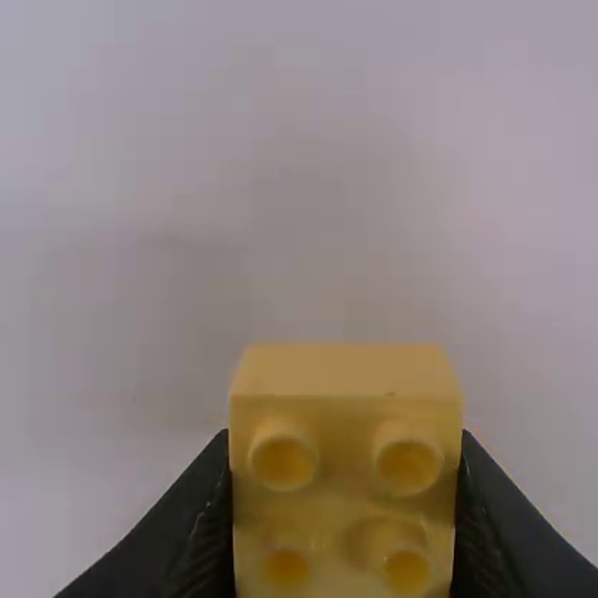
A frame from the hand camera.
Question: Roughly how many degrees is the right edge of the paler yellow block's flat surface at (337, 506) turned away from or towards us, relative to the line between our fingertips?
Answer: Towards by 1°

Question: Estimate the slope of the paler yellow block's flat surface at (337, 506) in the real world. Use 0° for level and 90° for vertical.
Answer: 6°

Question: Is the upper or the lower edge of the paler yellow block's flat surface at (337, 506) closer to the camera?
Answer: Upper

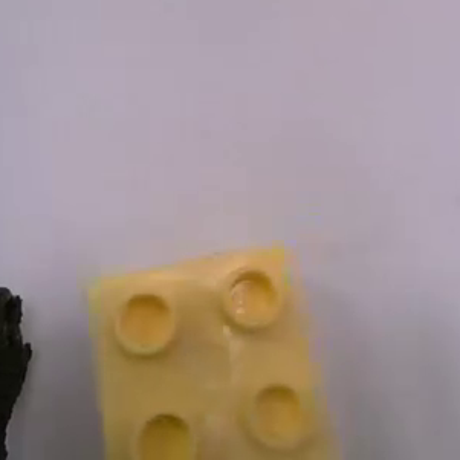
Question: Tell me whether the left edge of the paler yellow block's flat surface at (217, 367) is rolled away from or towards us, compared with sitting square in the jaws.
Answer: Towards

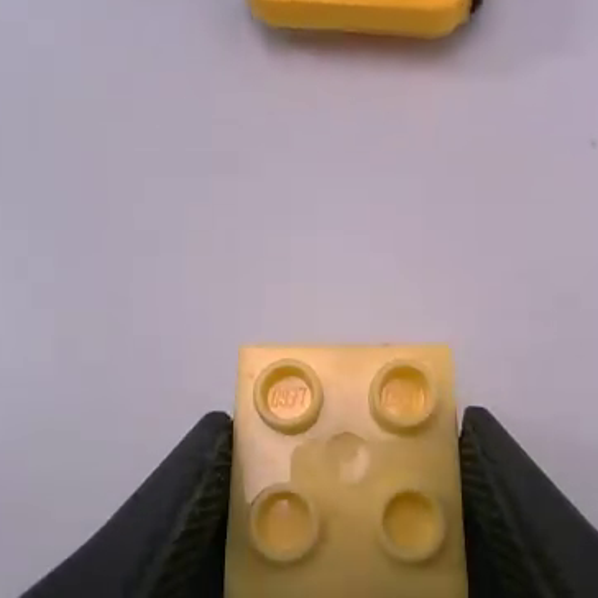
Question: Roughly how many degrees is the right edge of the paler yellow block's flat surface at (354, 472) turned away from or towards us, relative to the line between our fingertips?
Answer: Away by 2°

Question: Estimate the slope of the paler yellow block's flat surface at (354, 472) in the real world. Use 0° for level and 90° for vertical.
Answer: 5°

